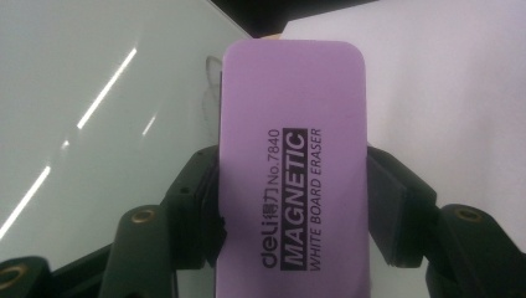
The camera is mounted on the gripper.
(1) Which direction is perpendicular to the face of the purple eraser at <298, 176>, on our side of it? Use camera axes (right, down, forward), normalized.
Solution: (-0.01, -0.16, -0.99)
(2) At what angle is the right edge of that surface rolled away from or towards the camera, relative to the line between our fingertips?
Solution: towards by 1 deg
